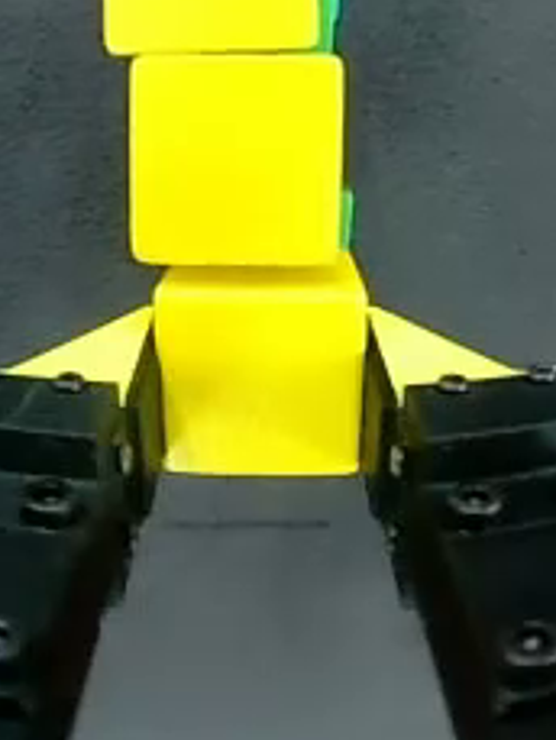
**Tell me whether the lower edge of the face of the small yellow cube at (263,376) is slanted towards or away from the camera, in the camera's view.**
away

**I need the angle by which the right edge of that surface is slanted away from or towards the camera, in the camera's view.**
0 degrees

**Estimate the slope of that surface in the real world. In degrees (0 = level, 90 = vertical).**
10 degrees

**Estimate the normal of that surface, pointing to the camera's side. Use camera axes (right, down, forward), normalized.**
x=0.02, y=0.26, z=-0.97

